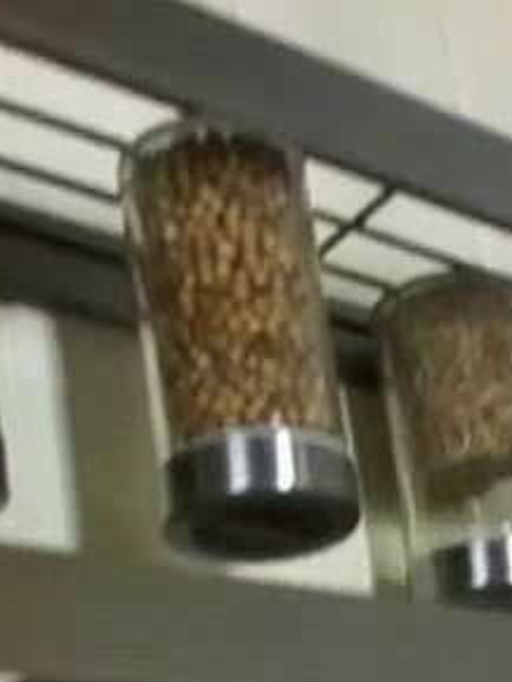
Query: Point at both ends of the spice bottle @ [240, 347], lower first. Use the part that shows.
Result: [266, 559] and [212, 119]
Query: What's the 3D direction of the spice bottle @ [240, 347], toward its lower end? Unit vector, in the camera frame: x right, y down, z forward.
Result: [0.09, 0.92, -0.38]
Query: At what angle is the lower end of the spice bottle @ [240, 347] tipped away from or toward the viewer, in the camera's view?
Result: Toward by 22°
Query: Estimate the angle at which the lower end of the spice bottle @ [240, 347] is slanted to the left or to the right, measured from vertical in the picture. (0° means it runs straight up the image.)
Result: Right by 7°
